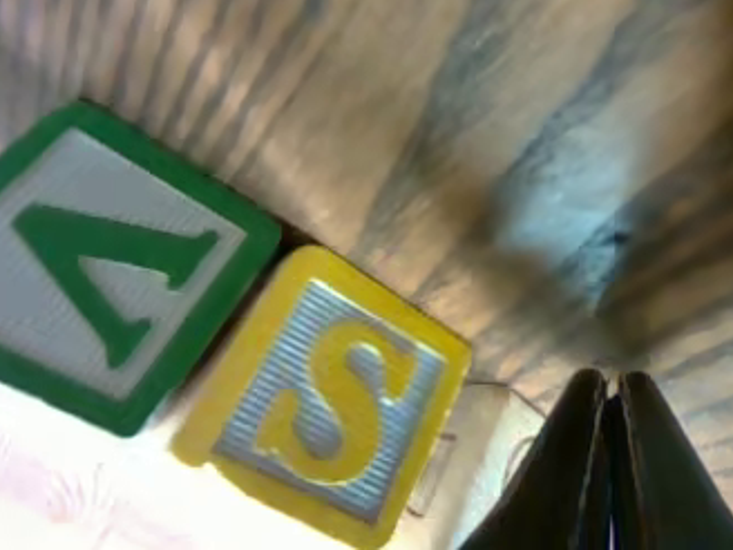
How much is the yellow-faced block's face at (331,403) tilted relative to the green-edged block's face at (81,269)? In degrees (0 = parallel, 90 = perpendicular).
3°
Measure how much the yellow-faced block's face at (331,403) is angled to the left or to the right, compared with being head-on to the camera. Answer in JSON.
{"direction": "right", "degrees": 21}
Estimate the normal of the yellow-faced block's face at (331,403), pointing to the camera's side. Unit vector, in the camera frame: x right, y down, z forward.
(0.39, -0.18, -0.90)
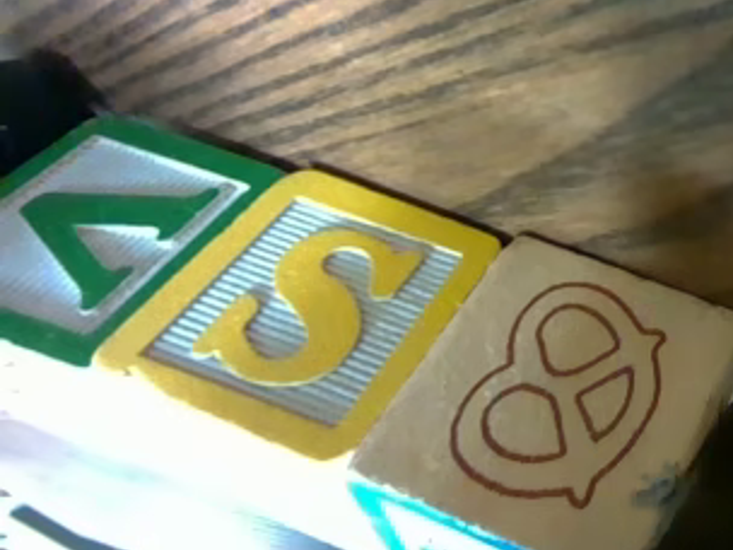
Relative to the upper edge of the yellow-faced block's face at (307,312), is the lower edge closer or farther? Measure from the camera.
Closer
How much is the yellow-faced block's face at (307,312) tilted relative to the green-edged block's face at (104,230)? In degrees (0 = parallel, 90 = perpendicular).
2°
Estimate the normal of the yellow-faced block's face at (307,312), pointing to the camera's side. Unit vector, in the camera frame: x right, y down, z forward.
(-0.35, -0.48, -0.81)
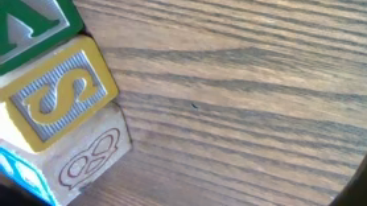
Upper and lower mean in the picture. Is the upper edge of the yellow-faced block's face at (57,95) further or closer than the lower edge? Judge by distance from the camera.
Closer
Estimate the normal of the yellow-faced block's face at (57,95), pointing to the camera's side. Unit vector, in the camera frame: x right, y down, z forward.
(0.66, 0.32, -0.68)
